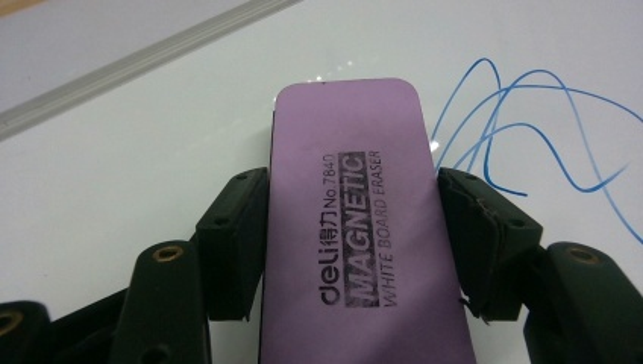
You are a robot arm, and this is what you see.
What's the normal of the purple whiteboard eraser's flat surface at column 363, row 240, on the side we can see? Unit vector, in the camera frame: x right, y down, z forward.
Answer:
[-0.02, -0.43, -0.90]
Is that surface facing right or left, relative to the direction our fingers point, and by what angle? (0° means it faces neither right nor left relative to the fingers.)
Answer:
Left by 2°
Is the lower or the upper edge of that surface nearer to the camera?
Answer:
Lower
